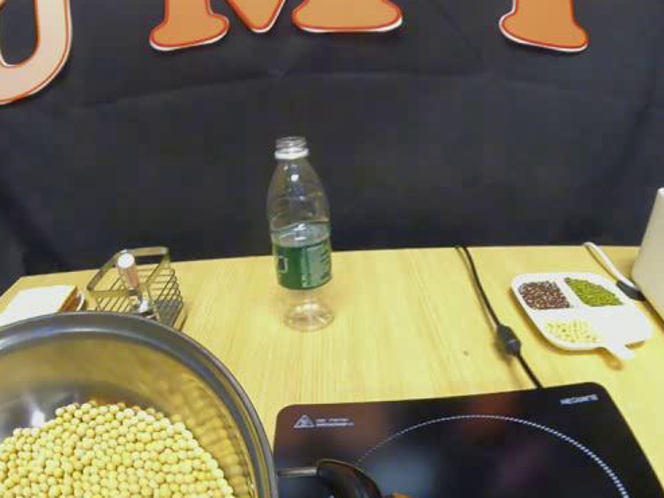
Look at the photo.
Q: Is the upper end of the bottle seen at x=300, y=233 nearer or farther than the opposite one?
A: Nearer.
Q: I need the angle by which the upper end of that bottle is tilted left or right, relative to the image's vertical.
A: 5 deg left.
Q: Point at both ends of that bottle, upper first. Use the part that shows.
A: x=292, y=136 and x=308, y=330
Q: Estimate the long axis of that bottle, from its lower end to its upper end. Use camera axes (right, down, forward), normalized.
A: [-0.04, -0.95, -0.30]
